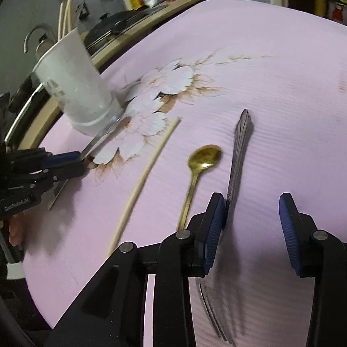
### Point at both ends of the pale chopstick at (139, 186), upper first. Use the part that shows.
(178, 117) and (109, 259)

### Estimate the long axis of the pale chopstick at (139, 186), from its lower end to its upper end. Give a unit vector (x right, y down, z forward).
[0.44, -0.86, 0.24]

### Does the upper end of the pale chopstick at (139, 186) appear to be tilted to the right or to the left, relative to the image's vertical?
right

